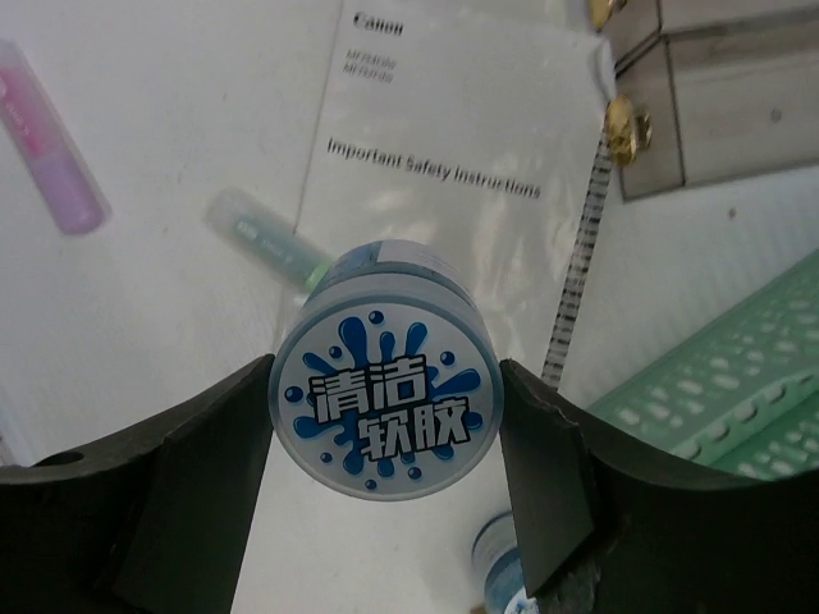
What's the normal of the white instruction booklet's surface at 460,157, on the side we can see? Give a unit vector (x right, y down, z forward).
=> (-0.03, 0.07, -1.00)
